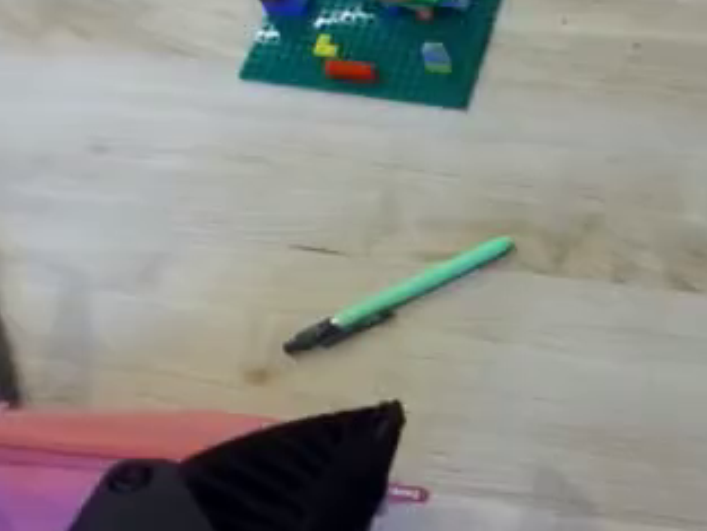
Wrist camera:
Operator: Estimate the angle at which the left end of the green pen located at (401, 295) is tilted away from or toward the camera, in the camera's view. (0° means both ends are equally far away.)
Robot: away by 1°
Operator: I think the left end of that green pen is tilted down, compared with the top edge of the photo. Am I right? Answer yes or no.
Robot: yes
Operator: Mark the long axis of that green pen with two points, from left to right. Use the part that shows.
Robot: (286, 353) and (511, 239)
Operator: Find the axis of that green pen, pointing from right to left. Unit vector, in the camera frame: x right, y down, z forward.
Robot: (-0.88, 0.46, 0.06)
